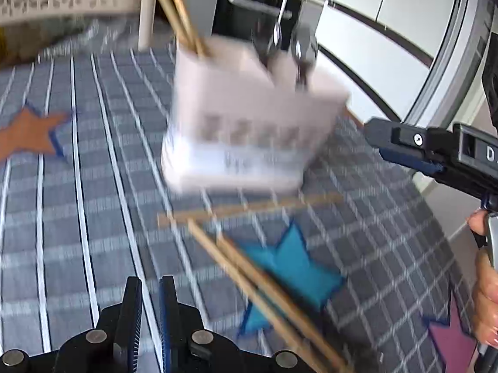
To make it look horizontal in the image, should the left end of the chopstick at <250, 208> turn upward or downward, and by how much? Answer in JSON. {"turn": "up", "degrees": 8}
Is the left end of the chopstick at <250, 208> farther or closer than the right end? Closer
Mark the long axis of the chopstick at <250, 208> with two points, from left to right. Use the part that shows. <157, 220> and <342, 196>
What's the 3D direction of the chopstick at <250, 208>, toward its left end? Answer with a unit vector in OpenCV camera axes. (-0.85, 0.08, -0.52)
